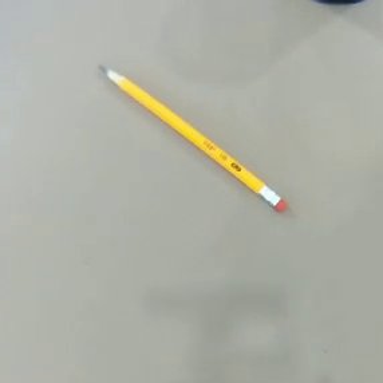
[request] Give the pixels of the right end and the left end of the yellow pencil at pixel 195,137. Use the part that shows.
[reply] 286,209 and 102,69
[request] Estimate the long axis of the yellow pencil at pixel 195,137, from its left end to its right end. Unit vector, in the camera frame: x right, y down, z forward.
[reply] (0.75, 0.61, -0.25)
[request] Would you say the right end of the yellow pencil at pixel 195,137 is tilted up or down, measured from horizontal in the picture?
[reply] Down.
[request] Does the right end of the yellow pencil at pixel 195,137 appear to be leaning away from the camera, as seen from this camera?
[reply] Nope.
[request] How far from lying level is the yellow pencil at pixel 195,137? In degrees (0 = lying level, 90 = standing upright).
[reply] 0 deg.
